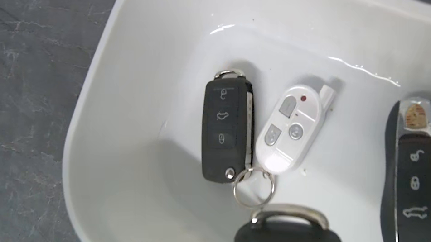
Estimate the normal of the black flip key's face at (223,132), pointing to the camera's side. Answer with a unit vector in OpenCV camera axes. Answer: [-0.57, -0.11, -0.82]
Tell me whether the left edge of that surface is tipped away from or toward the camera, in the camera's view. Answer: Away
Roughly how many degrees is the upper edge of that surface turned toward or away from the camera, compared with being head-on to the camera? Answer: Away by 5 degrees
